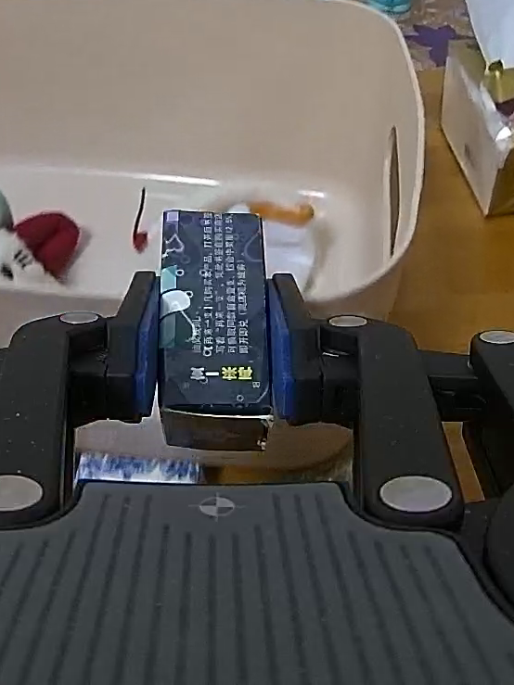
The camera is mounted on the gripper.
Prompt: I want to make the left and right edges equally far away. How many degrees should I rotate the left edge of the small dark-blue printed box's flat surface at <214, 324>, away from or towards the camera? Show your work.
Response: Normal (right, down, forward): x=0.10, y=-0.45, z=-0.89
Result: turn it 3 degrees away from the camera

